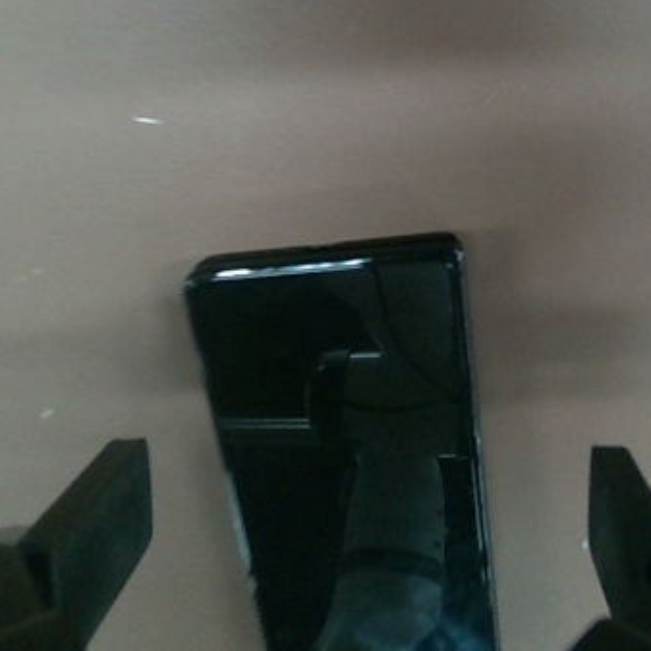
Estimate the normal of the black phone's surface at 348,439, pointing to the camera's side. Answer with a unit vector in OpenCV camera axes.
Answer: [-0.12, 0.47, -0.87]
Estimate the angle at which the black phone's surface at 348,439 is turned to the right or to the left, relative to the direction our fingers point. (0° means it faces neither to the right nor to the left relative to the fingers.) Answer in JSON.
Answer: {"direction": "left", "degrees": 1}
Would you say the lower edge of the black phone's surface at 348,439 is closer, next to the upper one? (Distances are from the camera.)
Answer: no
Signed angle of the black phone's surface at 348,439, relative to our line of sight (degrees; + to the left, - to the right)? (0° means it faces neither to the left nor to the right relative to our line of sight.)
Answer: 6
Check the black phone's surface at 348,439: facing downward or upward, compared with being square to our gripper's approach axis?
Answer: down
